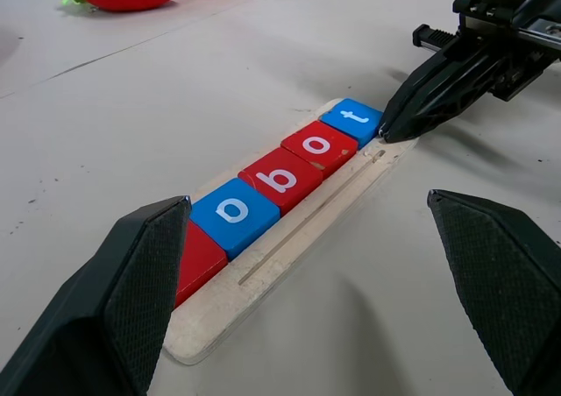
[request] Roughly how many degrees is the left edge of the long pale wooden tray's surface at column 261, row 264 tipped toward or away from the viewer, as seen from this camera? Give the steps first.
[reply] Normal (right, down, forward): (0.08, -0.63, -0.77)
Result: 2 degrees toward
